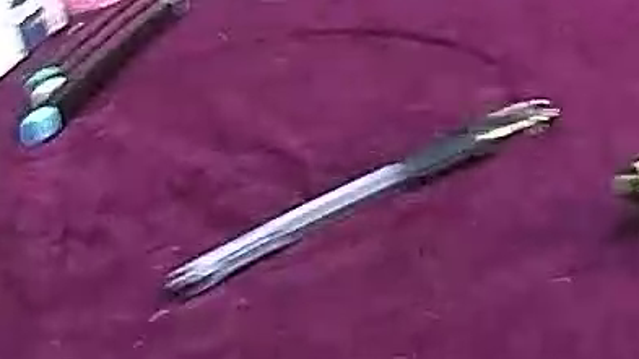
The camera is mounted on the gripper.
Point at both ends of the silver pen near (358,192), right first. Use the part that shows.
(557,107) and (166,292)
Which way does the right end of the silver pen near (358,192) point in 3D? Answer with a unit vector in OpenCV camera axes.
(0.85, -0.37, 0.37)
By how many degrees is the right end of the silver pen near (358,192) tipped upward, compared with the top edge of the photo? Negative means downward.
25
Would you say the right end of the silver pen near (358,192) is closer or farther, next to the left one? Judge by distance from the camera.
Farther.
